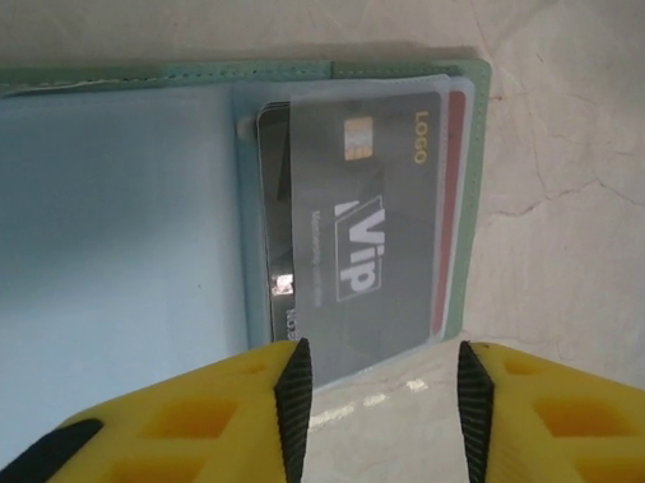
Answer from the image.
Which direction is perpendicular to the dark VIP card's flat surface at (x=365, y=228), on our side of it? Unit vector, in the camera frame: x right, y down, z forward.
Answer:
[0.47, 0.37, -0.80]
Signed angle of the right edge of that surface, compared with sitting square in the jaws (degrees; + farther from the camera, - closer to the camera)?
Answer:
34
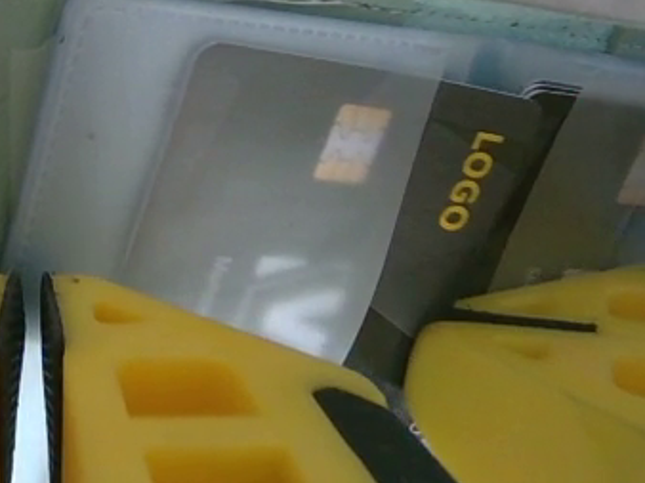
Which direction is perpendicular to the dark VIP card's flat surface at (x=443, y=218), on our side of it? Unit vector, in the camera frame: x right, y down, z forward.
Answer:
[0.53, 0.52, -0.67]
